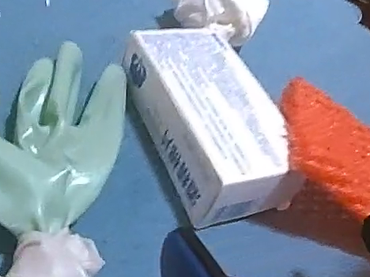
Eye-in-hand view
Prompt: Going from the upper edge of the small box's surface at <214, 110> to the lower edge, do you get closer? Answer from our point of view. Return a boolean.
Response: true

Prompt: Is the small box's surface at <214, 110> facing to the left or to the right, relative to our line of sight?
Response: right

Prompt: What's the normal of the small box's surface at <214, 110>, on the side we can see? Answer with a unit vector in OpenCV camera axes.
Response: (0.30, -0.68, -0.67)

